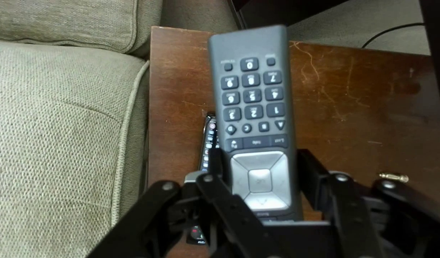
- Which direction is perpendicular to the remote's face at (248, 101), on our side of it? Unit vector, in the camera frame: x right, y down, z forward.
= x=-0.06, y=0.00, z=-1.00
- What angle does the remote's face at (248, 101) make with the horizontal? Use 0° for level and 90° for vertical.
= 19°
